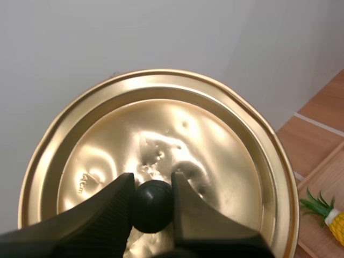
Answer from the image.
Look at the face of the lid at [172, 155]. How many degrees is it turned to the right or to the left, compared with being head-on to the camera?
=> to the left by 5 deg
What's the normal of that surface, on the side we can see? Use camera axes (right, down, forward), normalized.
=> x=-0.08, y=-0.18, z=-0.98
